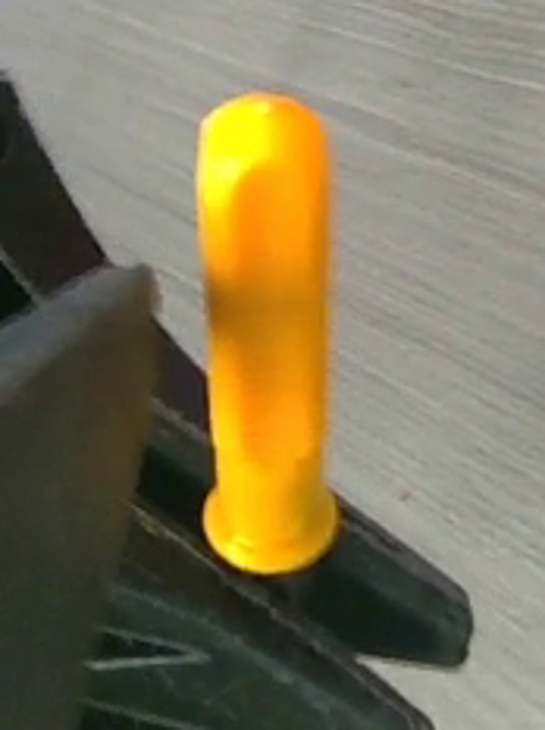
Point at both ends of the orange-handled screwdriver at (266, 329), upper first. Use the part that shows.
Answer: (262, 95) and (270, 575)
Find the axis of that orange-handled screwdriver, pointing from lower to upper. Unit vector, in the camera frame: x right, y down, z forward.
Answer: (-0.02, -0.75, -0.66)
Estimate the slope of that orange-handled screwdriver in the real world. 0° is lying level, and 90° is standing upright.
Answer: 31 degrees
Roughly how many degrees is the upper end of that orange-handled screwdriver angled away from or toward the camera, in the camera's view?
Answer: toward by 42 degrees
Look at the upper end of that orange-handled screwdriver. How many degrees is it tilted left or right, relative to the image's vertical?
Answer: left by 1 degree
